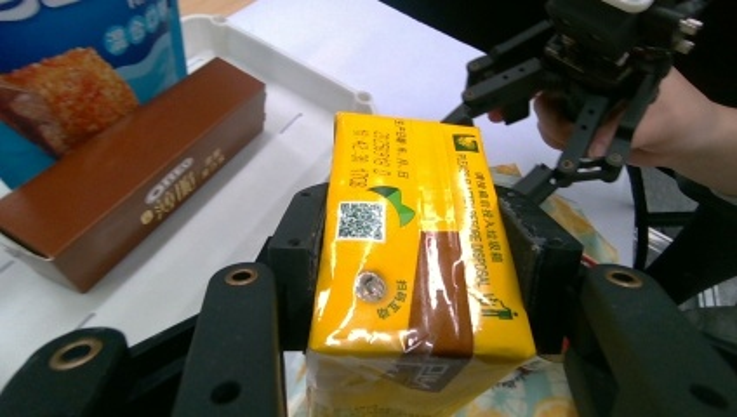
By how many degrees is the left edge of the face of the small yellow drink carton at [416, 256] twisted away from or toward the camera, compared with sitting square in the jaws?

Toward by 6°.

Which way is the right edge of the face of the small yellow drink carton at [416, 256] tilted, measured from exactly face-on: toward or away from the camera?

Away.

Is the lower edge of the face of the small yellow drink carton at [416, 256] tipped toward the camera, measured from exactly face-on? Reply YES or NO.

YES

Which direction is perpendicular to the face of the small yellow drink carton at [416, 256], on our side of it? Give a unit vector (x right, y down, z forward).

(0.11, -0.60, -0.79)

